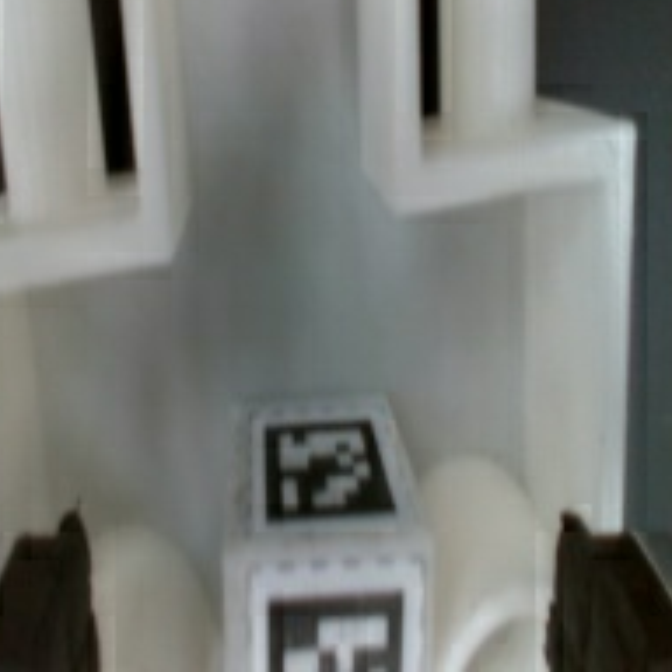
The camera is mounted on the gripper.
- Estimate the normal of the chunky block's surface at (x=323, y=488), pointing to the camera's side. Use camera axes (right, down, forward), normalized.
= x=0.02, y=-0.93, z=-0.36
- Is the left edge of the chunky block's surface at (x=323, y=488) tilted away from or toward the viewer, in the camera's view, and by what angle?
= Toward by 2°
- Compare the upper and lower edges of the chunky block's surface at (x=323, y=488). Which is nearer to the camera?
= Lower
